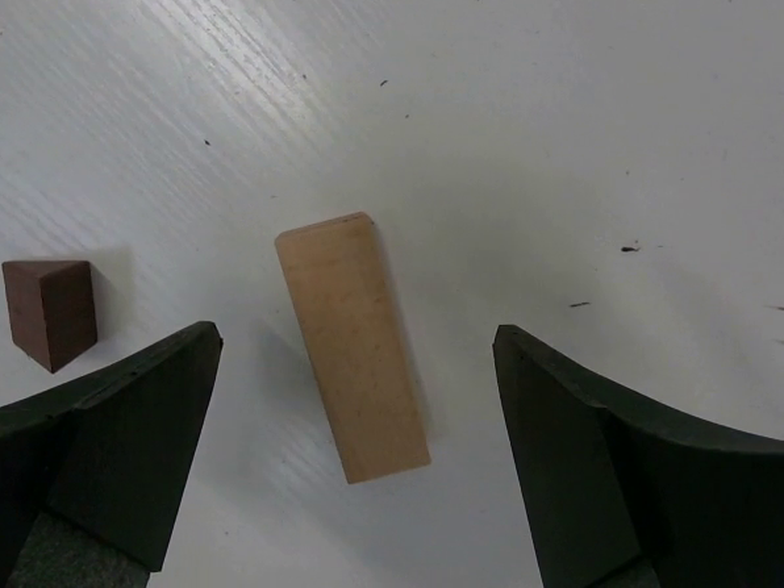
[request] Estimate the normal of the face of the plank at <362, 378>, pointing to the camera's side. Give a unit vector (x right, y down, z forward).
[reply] [0.07, 0.24, -0.97]
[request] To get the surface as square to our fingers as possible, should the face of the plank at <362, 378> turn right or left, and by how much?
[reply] turn it 4 degrees left
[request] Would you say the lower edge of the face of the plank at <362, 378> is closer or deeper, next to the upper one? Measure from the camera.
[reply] deeper
